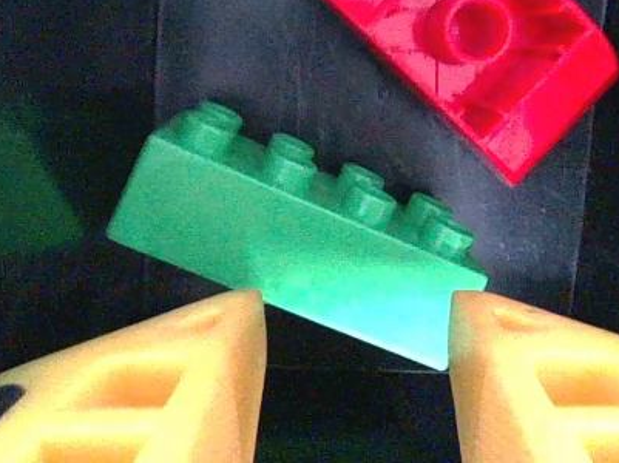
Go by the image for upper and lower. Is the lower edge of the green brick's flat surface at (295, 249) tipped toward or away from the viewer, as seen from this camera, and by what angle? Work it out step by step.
Normal (right, down, forward): x=0.03, y=0.35, z=-0.94
Result: Away from the viewer by 22 degrees
